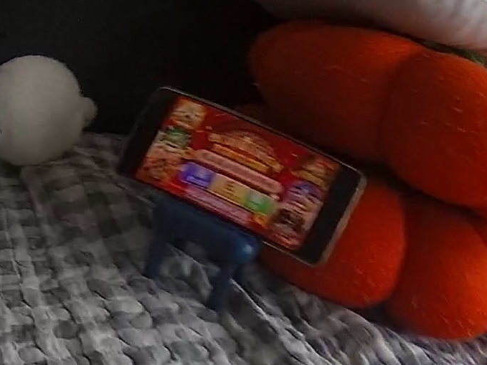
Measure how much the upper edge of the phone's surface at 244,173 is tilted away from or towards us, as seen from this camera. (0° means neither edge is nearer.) 13 degrees away from us.
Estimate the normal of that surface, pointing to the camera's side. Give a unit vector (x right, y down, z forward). (-0.10, -0.22, -0.97)
